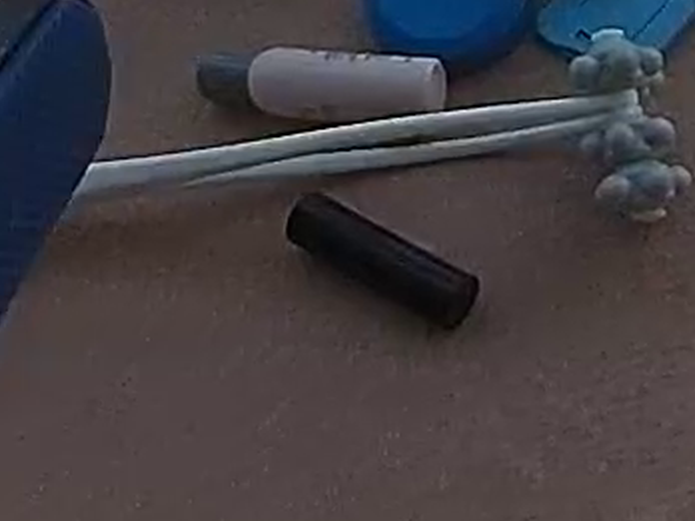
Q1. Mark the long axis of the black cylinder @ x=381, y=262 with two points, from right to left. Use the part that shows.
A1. x=474, y=312 and x=289, y=209

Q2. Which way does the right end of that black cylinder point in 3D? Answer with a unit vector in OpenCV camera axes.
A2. x=0.80, y=0.47, z=-0.37

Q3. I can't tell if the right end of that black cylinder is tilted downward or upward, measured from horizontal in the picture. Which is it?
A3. Down.

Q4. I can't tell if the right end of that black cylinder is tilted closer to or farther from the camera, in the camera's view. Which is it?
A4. Closer.

